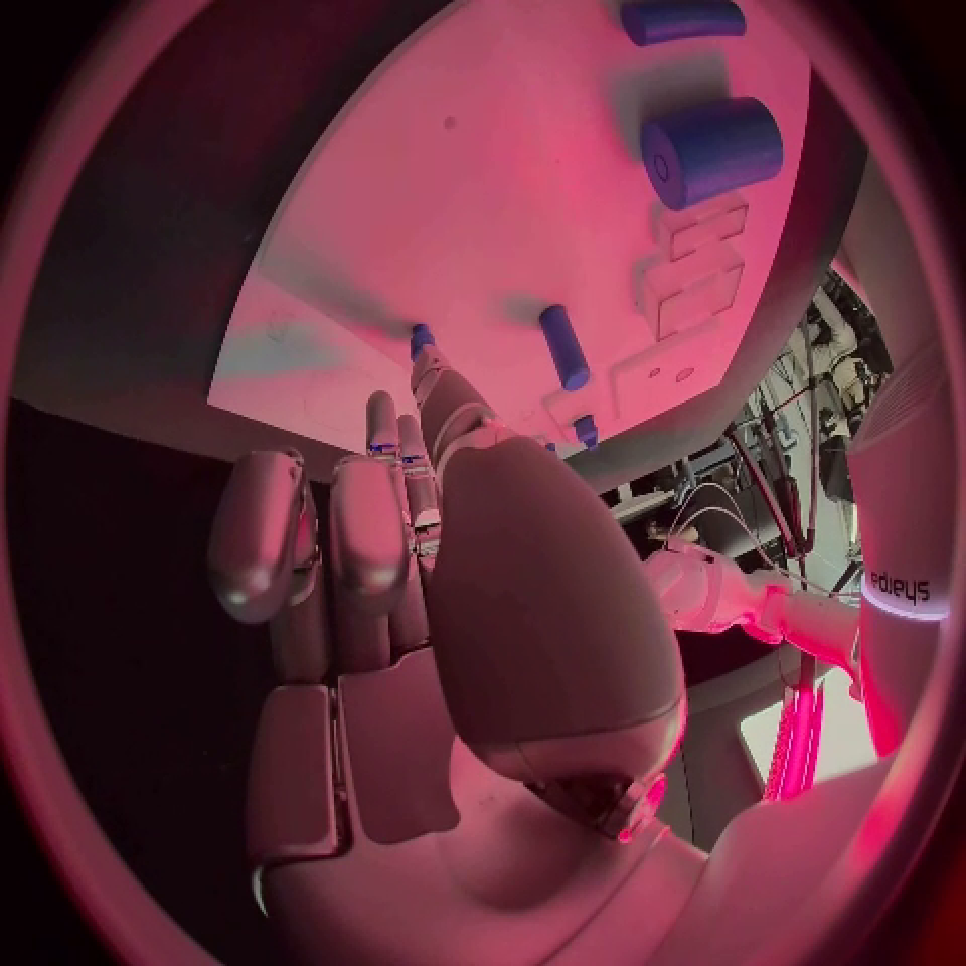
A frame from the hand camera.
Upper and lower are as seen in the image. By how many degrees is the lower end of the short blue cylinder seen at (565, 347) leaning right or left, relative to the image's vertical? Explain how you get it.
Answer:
Ends: lower (580, 386); upper (548, 307)
Result: Right by 22 degrees
